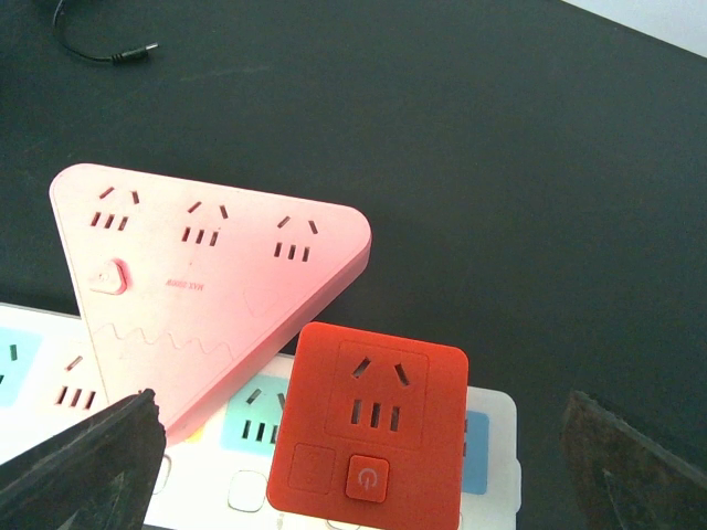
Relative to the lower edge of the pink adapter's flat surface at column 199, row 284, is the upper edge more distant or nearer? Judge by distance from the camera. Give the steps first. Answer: Normal (right, down, forward): (0.08, -0.41, -0.91)
Result: More distant
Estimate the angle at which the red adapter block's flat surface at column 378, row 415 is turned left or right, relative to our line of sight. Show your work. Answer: Normal (right, down, forward): (0.08, -0.41, -0.91)
Result: Right by 7°
